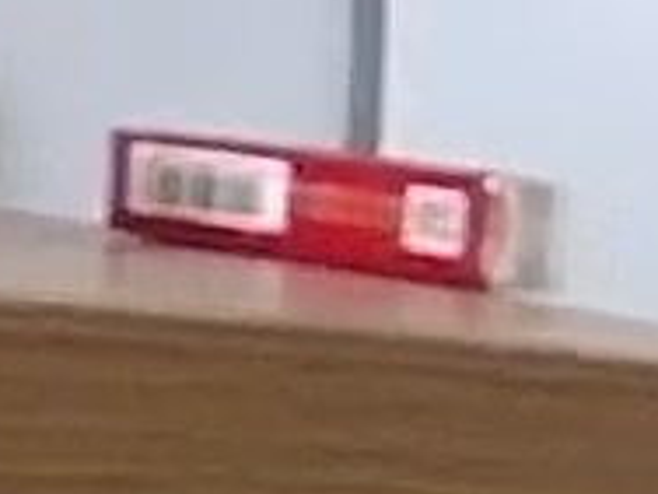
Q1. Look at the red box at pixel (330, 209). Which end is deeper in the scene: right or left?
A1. Left

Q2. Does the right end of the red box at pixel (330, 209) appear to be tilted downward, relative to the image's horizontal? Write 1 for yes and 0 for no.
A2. 1

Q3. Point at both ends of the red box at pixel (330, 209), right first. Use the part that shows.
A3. (550, 246) and (109, 178)

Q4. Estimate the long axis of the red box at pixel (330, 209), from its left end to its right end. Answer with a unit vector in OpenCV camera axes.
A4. x=0.92, y=0.12, z=-0.37

